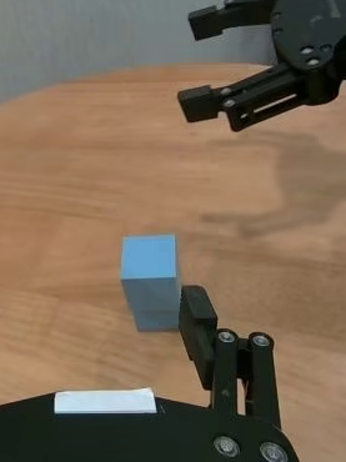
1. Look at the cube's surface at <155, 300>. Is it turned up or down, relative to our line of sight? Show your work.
Normal (right, down, forward): x=0.02, y=0.80, z=-0.60
Result: Down
